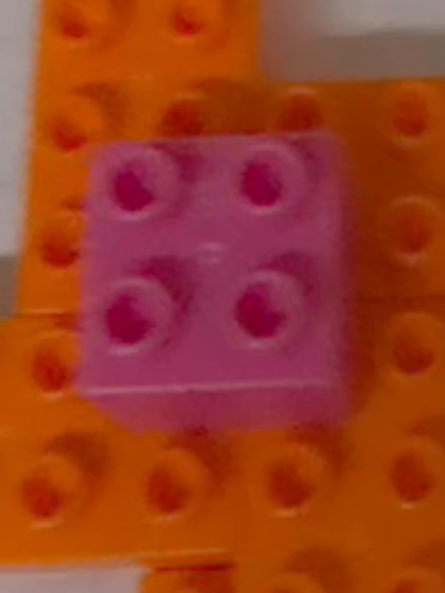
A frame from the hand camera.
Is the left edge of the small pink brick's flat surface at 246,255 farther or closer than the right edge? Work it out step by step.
Normal (right, down, forward): x=-0.19, y=-0.28, z=-0.94
Result: Farther.
